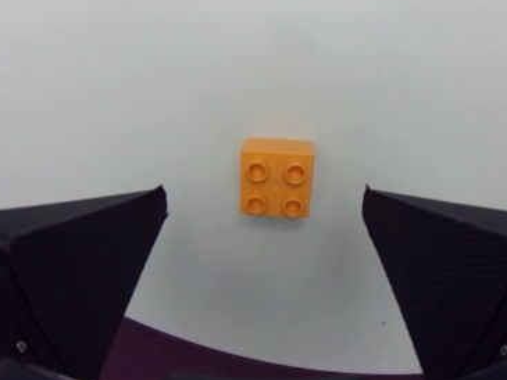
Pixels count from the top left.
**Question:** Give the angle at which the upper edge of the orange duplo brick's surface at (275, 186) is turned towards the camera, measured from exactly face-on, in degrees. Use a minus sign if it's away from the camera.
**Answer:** 25

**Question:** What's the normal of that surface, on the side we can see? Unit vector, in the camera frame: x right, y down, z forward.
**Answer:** [-0.14, 0.43, -0.89]

